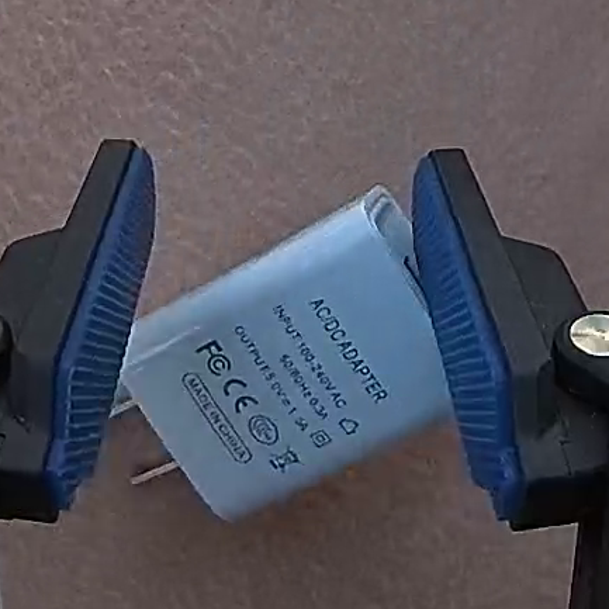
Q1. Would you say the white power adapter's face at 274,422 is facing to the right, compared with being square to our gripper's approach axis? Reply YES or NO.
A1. NO

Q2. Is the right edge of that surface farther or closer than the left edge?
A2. Closer

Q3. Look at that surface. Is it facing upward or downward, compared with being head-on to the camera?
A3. Down

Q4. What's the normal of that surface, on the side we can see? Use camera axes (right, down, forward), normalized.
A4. (-0.13, 0.27, -0.95)

